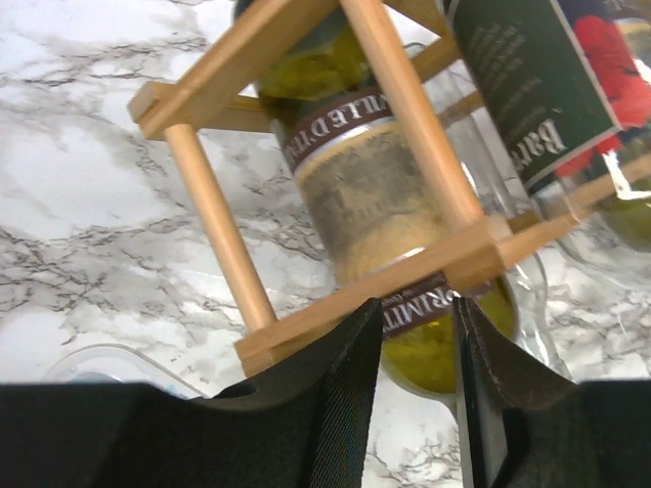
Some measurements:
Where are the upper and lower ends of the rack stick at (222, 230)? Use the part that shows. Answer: (176, 124) and (266, 327)
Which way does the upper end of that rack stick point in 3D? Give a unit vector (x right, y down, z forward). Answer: [-0.41, -0.89, 0.22]
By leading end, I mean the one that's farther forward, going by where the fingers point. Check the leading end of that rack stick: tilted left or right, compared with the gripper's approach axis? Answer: Left.
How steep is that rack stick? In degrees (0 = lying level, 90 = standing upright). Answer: 4°.
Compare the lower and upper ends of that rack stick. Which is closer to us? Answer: The lower end.
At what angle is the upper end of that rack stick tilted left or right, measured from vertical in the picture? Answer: 24° left.
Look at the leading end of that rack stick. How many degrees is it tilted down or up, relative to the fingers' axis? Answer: 33° up.
